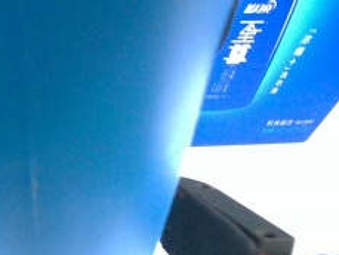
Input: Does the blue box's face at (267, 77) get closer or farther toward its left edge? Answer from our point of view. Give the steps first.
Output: Normal (right, down, forward): (0.35, 0.61, -0.71)
Result: Closer
